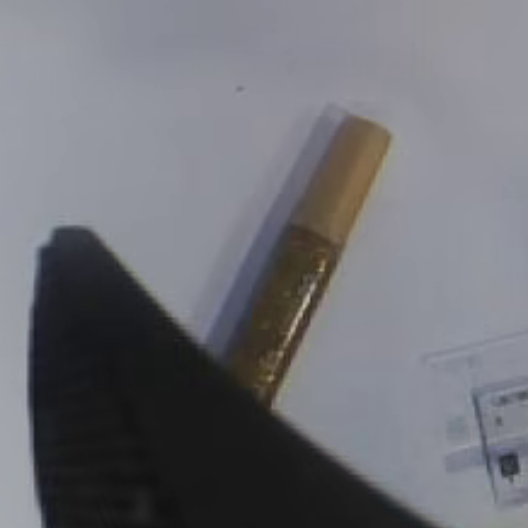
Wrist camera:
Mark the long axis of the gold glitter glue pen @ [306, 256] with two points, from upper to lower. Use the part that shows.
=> [368, 121] and [244, 391]
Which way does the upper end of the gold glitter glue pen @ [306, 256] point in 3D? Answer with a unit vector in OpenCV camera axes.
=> (0.43, -0.89, 0.15)
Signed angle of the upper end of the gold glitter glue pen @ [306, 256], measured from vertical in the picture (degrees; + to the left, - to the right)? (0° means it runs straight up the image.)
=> -25
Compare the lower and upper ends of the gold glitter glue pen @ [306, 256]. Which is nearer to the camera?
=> Lower.
